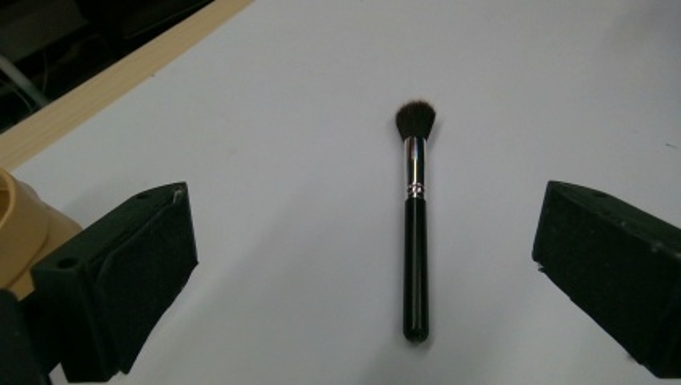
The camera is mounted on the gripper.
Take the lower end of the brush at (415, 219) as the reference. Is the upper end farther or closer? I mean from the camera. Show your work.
Ends: upper (414, 101); lower (415, 342)
Axis, lower to upper (right, down, forward): (0.11, -0.83, 0.54)
Result: Farther
